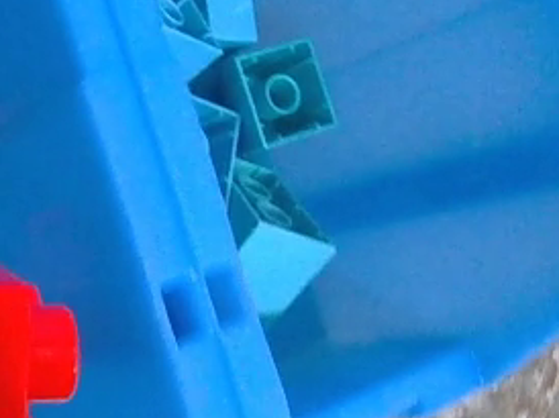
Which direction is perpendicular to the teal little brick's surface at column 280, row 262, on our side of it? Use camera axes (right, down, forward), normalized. [0.40, 0.55, -0.73]
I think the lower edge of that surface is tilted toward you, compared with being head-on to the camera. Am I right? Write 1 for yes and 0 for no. 0
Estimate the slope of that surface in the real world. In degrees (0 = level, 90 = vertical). 46°
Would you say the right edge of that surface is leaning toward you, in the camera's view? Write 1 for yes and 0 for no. 0
